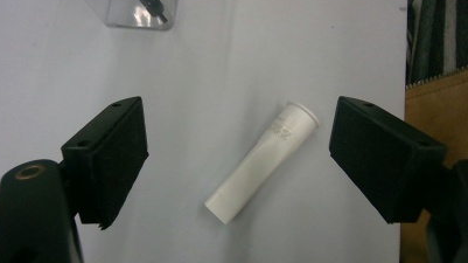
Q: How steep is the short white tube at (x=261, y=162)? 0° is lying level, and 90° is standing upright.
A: 3°.
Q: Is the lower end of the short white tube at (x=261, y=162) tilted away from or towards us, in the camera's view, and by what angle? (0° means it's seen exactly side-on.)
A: 3° towards us.
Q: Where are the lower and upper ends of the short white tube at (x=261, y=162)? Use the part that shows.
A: (x=214, y=215) and (x=308, y=109)
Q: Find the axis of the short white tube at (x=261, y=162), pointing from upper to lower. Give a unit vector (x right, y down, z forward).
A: x=-0.67, y=0.74, z=-0.07
